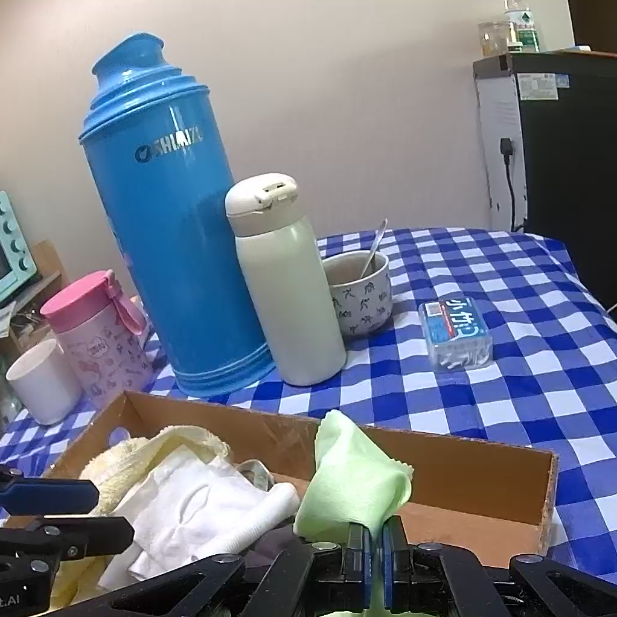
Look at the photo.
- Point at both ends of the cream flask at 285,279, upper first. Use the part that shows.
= 255,175 and 317,383
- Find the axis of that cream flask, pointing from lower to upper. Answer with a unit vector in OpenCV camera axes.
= [-0.25, -0.88, -0.40]
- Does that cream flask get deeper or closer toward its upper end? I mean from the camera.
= Closer
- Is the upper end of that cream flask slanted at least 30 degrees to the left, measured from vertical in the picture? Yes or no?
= No
